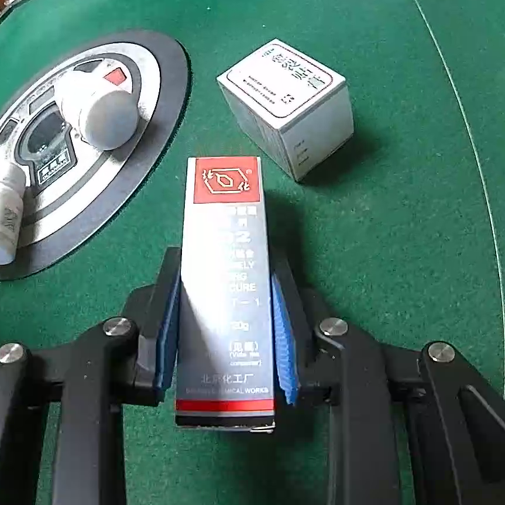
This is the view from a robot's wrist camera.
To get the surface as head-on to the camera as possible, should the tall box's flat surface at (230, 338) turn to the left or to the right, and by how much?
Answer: Turn it 2 degrees right.
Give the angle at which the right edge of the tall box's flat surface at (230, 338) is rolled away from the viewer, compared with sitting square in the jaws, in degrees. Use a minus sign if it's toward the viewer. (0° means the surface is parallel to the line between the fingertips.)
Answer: -4
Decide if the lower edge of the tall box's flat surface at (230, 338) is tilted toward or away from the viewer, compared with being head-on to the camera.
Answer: Toward.
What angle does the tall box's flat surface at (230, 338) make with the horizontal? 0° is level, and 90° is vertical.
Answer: 16 degrees.
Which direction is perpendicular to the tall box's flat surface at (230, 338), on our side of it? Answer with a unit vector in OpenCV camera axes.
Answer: x=0.01, y=-0.44, z=-0.90
